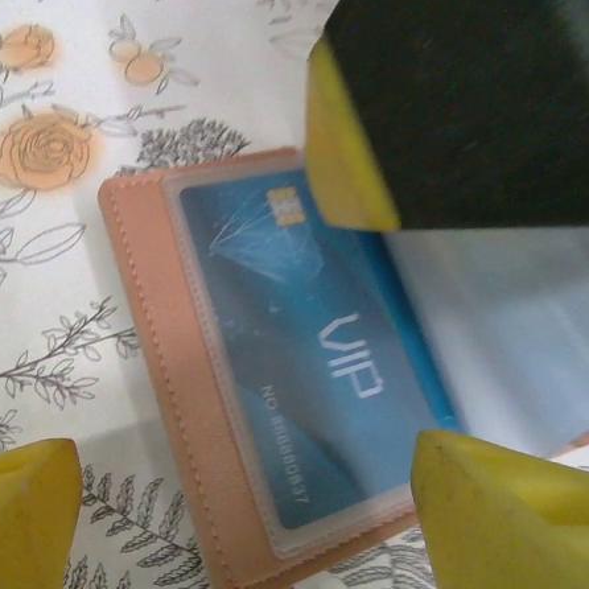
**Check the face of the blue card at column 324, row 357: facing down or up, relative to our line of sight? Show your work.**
Normal (right, down, forward): x=0.22, y=-0.26, z=-0.94
Result: up

